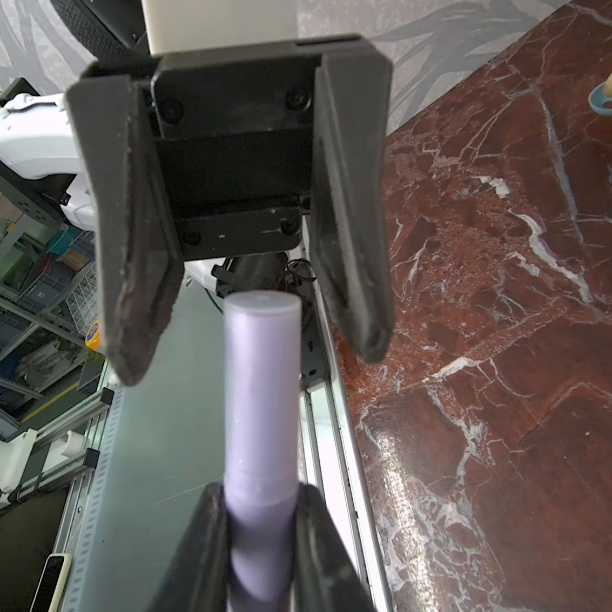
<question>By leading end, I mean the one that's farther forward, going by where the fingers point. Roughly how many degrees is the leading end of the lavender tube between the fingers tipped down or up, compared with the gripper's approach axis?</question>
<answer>70 deg up.</answer>
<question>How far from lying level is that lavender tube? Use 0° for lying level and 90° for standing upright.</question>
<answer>35 deg.</answer>
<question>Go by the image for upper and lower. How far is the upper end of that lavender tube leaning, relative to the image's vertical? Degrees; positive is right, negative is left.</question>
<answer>0</answer>
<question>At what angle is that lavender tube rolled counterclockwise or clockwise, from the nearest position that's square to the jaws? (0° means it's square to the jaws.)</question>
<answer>0 deg.</answer>
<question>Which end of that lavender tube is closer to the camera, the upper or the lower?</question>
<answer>The upper end.</answer>
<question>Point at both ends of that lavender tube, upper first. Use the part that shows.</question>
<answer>(x=262, y=291) and (x=261, y=611)</answer>
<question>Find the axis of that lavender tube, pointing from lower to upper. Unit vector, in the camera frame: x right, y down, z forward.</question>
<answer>[0.02, -0.99, -0.15]</answer>
